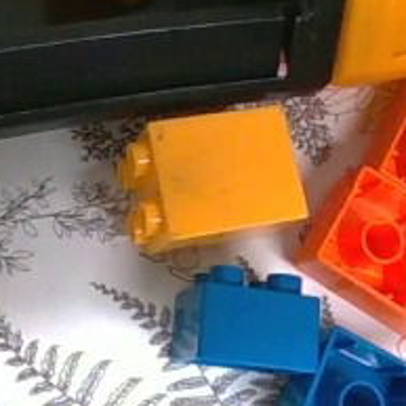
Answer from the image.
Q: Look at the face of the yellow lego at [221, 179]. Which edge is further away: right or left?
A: right
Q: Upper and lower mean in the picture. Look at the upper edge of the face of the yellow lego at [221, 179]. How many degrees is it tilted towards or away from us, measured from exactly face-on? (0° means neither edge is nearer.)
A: 12 deg away
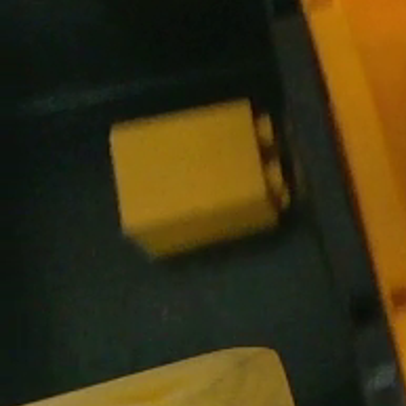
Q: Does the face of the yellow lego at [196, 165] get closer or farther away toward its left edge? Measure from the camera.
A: farther away
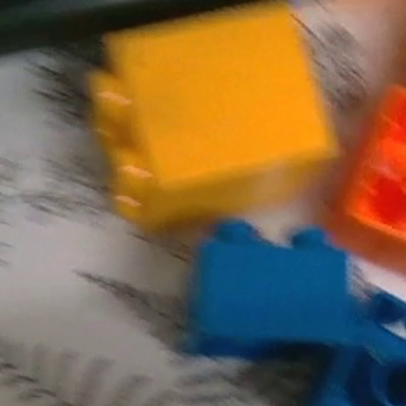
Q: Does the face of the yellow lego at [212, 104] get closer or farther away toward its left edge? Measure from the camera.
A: closer
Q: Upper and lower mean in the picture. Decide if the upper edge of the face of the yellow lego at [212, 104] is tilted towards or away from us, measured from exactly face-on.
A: away
